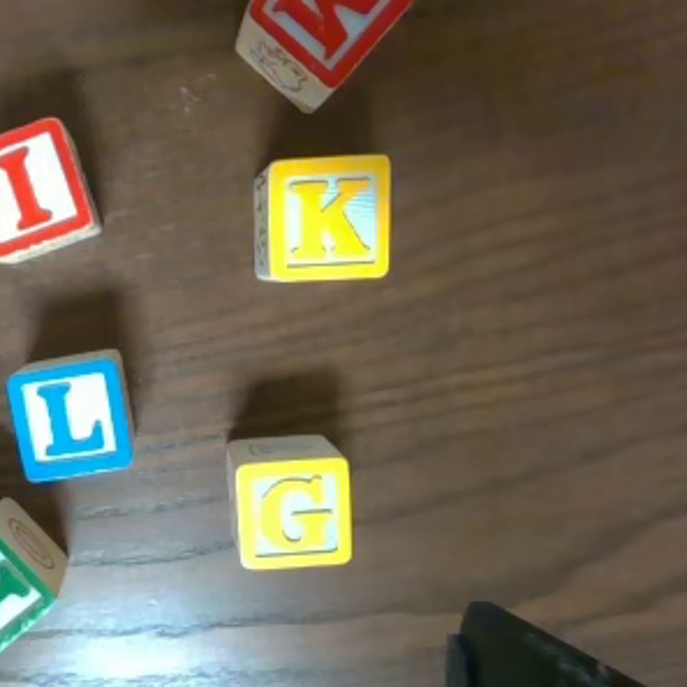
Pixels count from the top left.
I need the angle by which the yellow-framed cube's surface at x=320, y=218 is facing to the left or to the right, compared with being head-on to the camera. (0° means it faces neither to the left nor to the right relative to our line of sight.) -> 12° right.
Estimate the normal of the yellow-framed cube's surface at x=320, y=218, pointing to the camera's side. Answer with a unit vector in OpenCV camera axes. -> x=0.24, y=0.11, z=-0.96
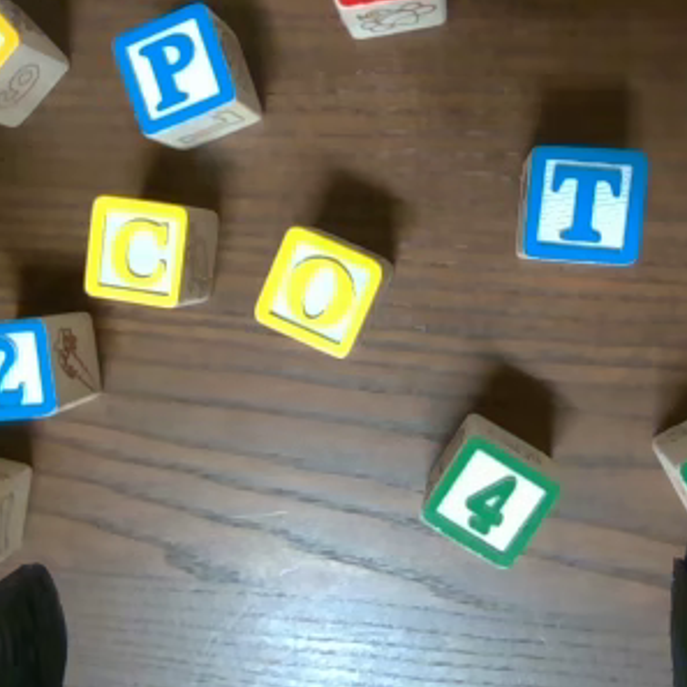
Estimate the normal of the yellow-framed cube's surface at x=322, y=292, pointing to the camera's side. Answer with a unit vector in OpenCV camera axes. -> x=-0.15, y=0.12, z=-0.98
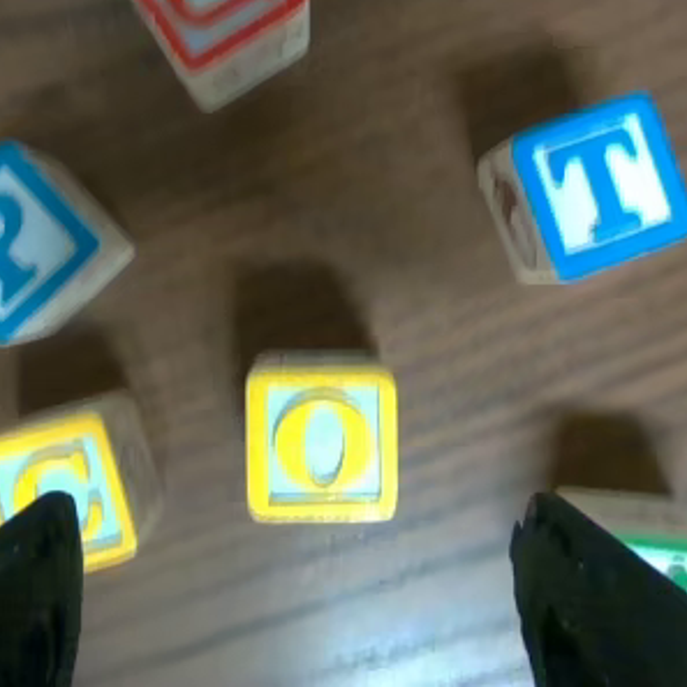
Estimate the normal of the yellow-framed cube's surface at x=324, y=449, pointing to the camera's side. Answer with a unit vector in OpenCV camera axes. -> x=0.05, y=0.10, z=-0.99
